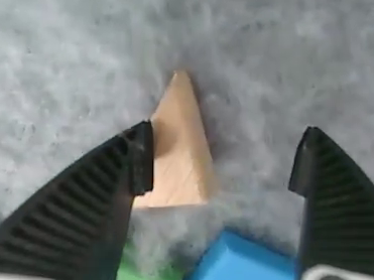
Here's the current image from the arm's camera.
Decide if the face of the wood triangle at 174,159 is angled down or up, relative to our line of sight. down
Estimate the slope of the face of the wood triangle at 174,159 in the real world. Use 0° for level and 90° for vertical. 35 degrees
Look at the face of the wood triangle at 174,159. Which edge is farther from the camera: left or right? left
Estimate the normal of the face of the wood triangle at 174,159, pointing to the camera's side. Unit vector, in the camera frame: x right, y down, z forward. x=-0.54, y=0.23, z=-0.81
